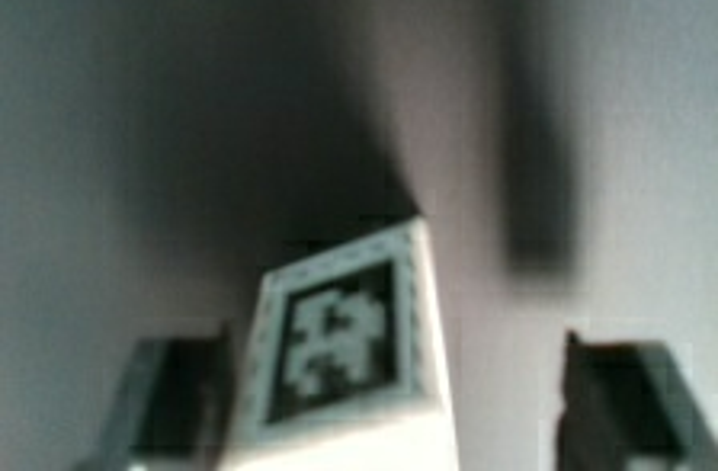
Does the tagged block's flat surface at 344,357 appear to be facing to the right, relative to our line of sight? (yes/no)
no
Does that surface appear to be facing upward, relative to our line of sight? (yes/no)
yes
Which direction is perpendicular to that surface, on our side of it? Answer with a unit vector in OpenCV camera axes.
[-0.30, -0.86, -0.42]
